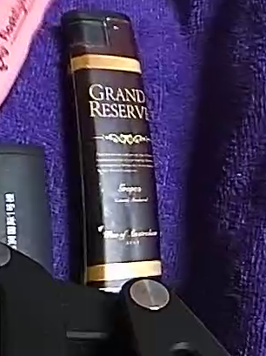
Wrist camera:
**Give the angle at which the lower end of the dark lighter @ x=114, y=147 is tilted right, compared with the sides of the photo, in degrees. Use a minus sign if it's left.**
7

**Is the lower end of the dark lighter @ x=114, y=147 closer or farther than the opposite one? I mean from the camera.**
Closer

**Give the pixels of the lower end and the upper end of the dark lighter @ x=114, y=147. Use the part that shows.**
x=124, y=287 and x=91, y=7

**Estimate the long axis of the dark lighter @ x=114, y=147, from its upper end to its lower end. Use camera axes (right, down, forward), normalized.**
x=0.14, y=0.97, z=-0.21

